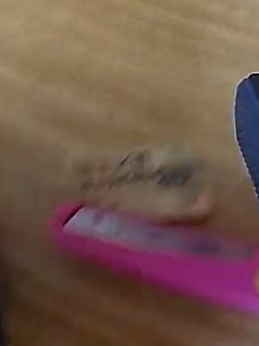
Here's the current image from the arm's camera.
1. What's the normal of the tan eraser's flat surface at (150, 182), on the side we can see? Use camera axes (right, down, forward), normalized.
x=-0.01, y=-0.34, z=-0.94
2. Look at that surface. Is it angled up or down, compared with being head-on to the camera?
up
